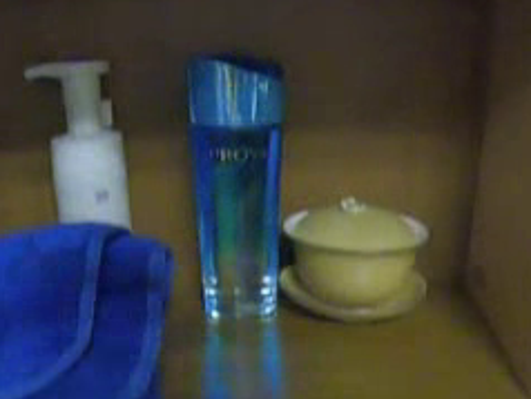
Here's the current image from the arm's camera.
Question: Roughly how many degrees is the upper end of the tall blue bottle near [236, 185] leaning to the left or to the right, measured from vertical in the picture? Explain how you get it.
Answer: Ends: upper [236, 53]; lower [236, 319]
Result: 0°

